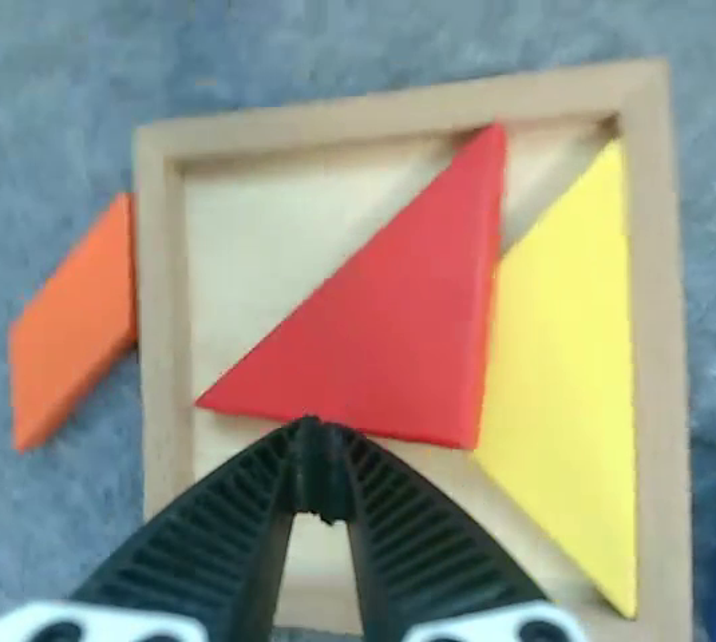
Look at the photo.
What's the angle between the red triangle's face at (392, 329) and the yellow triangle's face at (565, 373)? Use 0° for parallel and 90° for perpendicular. 6°
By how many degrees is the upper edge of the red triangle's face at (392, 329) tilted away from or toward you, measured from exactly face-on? Away by 5°
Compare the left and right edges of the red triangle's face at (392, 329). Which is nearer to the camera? Right
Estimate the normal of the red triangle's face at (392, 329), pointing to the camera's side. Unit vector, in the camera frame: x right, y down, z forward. x=-0.30, y=-0.09, z=-0.95
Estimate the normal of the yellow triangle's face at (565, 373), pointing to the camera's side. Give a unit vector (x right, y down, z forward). x=-0.26, y=-0.01, z=-0.97
